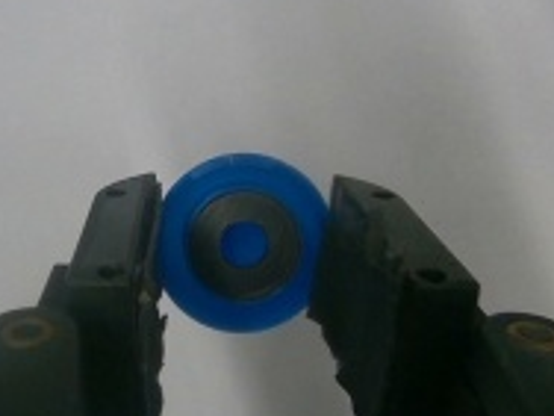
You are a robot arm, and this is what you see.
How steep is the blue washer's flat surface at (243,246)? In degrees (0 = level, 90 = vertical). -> 12°
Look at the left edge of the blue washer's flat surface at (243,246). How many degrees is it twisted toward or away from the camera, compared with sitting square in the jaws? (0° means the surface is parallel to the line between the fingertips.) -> 0°
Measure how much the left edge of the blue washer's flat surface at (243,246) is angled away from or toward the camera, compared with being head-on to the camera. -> 6° toward
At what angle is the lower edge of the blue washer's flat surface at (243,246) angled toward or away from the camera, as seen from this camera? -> 8° away
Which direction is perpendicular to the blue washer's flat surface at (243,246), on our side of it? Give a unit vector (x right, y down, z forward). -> x=0.15, y=0.09, z=-0.98
